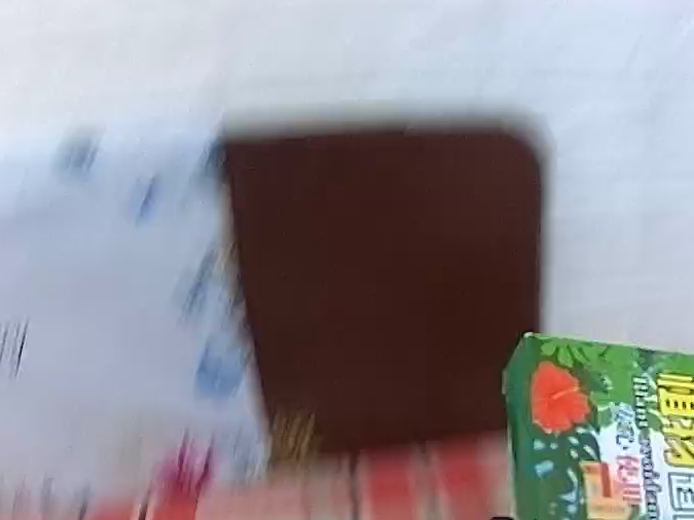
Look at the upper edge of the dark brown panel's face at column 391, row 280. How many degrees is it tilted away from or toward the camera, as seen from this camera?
19 degrees toward the camera
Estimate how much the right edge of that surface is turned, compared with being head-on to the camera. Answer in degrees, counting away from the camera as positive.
8
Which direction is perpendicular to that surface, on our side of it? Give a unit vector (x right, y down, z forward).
(0.08, 0.29, -0.95)
